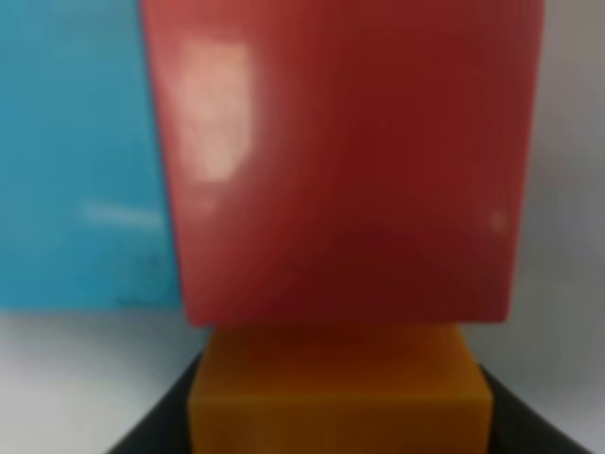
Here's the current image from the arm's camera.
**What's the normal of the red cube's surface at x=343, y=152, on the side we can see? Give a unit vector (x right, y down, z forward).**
(-0.04, 0.30, -0.95)

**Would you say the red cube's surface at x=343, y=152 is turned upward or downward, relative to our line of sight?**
Downward.

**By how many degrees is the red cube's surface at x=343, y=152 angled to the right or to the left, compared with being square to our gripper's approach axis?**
3 degrees to the left.

